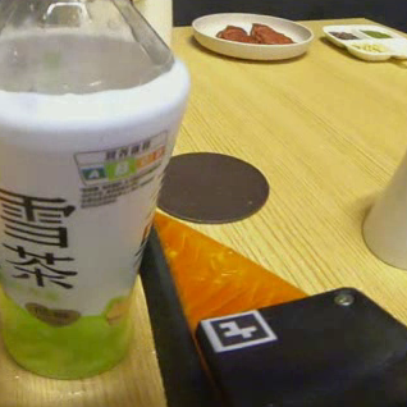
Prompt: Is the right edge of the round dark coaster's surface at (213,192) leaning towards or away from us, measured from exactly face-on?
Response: away from us

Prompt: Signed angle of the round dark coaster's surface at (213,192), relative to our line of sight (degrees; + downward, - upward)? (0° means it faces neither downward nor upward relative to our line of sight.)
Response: -49

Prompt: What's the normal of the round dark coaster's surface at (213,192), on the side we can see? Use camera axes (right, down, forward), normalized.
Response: x=0.14, y=-0.73, z=-0.67

